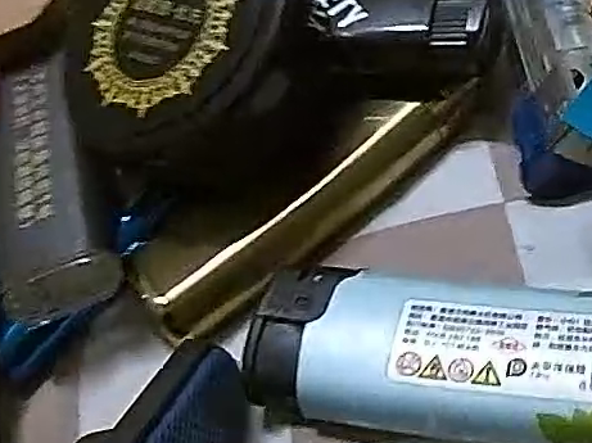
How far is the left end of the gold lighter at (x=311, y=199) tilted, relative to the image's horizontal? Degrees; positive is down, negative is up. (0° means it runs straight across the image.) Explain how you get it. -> Ends: left (x=148, y=314); right (x=477, y=86)
Result: 35
